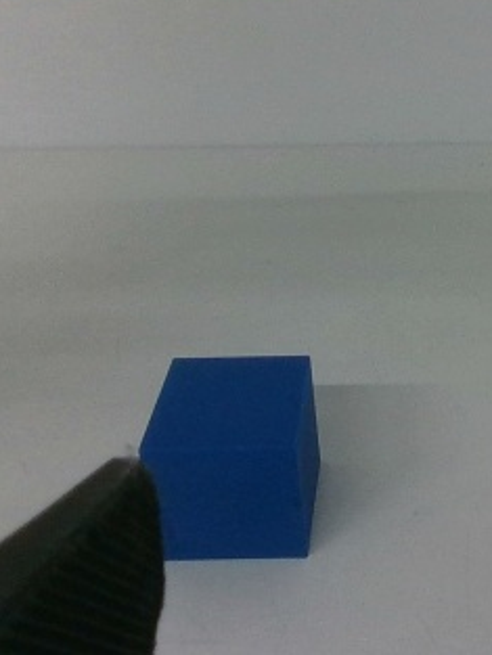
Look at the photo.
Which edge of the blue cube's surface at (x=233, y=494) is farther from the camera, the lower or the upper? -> the lower edge
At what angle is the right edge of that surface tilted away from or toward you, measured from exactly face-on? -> toward me by 9 degrees
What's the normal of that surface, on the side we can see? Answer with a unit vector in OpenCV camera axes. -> x=-0.11, y=0.60, z=-0.79
